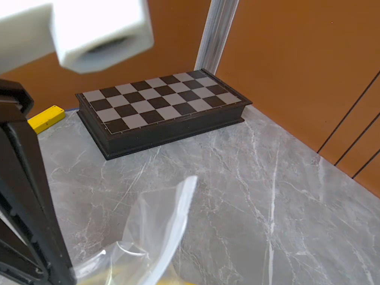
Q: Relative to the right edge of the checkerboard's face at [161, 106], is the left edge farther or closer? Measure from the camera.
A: closer
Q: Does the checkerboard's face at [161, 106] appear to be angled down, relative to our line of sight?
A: no
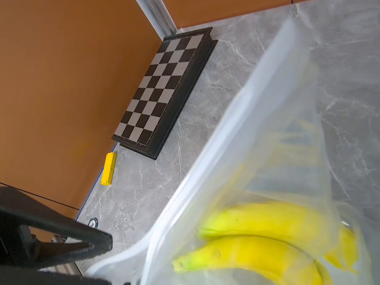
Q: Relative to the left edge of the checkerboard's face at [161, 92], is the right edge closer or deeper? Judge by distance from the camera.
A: closer
